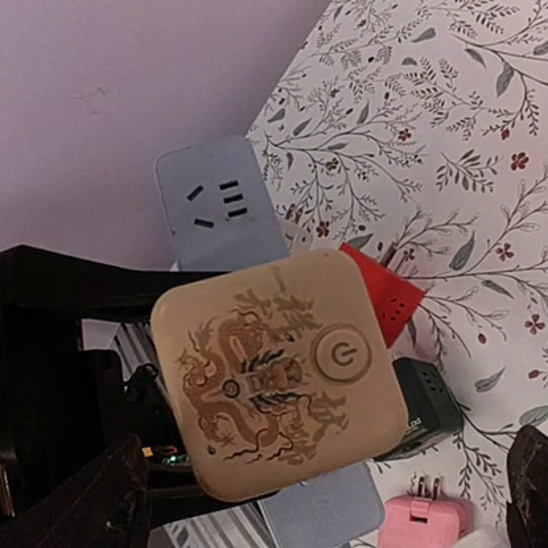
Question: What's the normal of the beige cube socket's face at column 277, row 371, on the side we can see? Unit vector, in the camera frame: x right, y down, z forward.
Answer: [0.04, -0.20, -0.98]

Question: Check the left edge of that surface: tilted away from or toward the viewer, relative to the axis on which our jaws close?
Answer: toward the viewer

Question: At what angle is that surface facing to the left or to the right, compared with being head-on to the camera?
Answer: to the right by 3°

